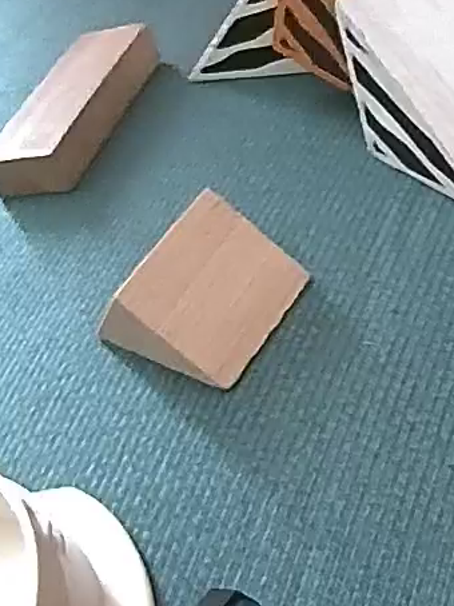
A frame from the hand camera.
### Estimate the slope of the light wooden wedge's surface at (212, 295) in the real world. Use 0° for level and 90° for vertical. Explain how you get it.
Normal (right, down, forward): (0.24, -0.29, -0.93)
Up: (-0.34, -0.65, -0.68)
Result: 43°

